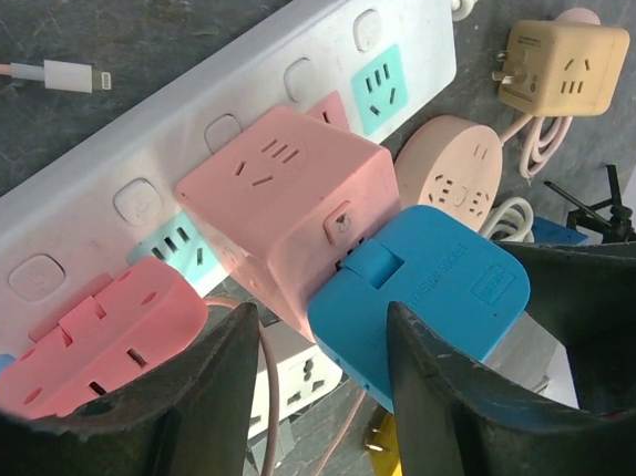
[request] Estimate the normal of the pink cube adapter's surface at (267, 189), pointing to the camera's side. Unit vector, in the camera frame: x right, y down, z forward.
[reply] [-0.27, -0.58, -0.77]
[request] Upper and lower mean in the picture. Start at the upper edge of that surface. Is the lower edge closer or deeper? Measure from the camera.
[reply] Closer
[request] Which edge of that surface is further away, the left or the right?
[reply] Left
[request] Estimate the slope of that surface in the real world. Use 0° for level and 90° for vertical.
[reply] 84°
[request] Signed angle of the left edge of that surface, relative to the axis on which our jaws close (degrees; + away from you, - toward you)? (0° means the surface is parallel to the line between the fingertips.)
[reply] 15
